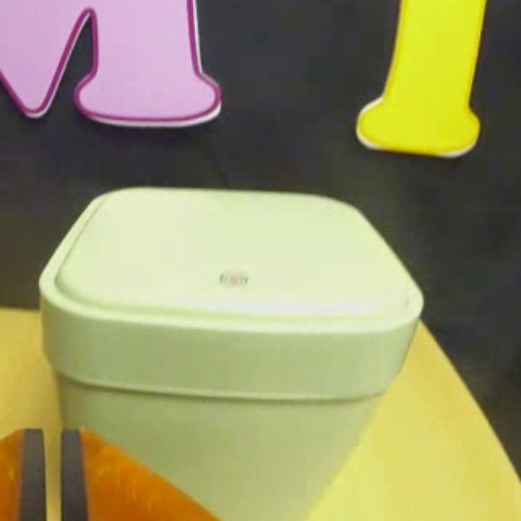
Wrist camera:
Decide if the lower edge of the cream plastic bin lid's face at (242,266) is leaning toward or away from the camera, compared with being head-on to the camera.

toward

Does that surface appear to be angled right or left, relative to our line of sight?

right

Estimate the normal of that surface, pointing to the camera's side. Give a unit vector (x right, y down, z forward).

[0.09, -0.89, -0.44]

